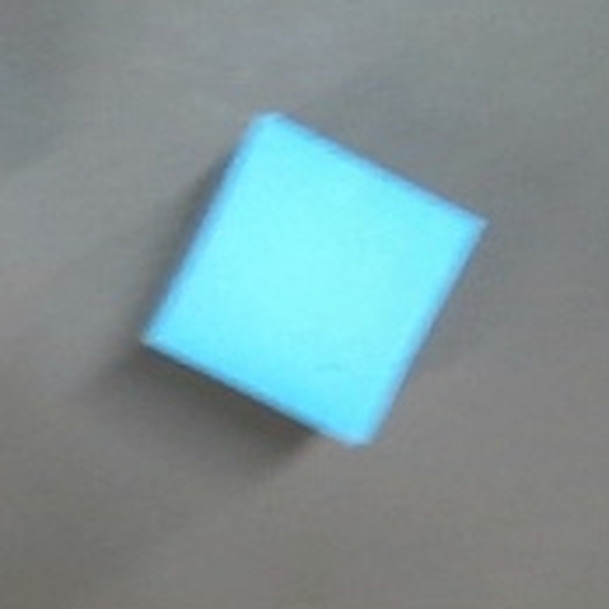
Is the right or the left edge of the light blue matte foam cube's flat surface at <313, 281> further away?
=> The right edge
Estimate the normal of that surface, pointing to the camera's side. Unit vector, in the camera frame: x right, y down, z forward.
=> [0.14, 0.03, -0.99]
